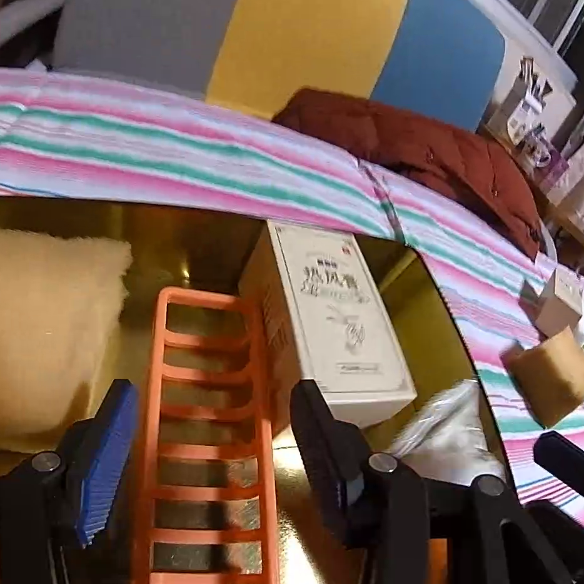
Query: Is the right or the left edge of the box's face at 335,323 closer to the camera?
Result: left
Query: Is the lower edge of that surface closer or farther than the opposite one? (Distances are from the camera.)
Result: closer
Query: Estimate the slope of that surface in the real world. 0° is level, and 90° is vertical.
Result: 5 degrees
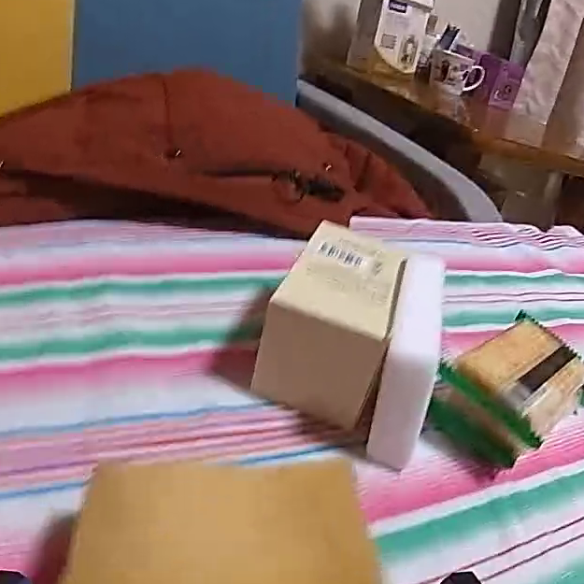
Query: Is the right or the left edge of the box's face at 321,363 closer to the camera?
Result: right
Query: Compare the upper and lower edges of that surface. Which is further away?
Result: lower
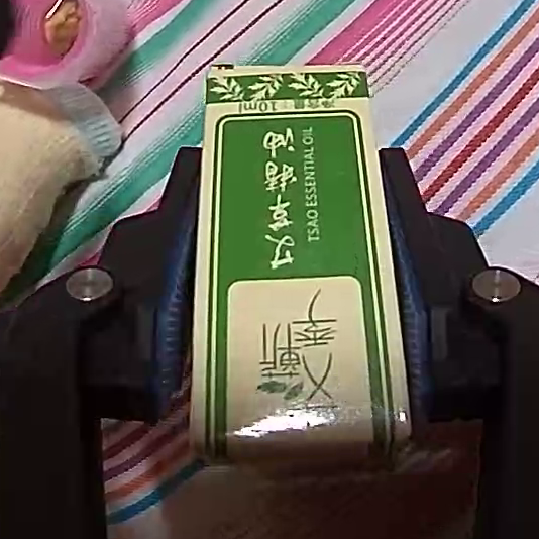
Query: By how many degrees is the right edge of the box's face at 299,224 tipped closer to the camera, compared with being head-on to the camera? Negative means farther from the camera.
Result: 2
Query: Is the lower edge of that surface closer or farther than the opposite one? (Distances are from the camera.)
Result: closer
